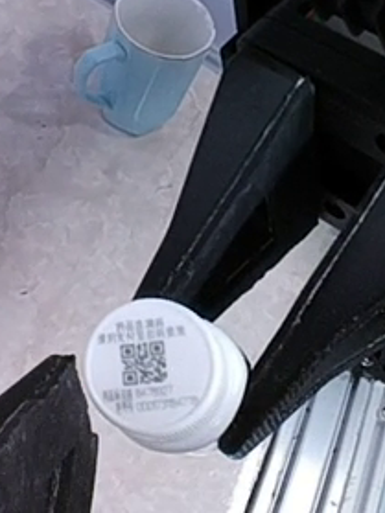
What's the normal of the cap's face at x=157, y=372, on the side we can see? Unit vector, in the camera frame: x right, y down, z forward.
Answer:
x=-0.13, y=-0.29, z=-0.95
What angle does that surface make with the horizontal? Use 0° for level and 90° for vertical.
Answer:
26°
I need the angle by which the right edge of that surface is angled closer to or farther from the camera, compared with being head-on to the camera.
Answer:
closer to the camera by 11°
